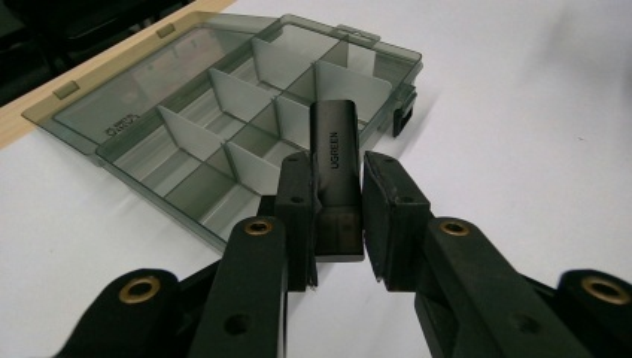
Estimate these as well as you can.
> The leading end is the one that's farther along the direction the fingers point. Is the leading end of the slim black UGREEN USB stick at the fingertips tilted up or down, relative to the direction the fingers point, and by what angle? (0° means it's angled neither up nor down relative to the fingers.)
Up by 51 degrees.
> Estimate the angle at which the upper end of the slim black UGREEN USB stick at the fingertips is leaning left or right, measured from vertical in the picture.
Left by 3 degrees.
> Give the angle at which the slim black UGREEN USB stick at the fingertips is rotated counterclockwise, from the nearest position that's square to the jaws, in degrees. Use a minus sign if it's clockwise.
2
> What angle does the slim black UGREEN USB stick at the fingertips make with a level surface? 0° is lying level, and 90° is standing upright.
16 degrees.
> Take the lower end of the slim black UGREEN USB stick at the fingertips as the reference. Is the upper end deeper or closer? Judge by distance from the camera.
Deeper.
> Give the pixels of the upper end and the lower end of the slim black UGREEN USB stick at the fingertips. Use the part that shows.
column 332, row 101 and column 340, row 261
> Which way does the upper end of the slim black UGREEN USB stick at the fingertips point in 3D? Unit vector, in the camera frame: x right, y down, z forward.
(-0.02, -0.93, 0.36)
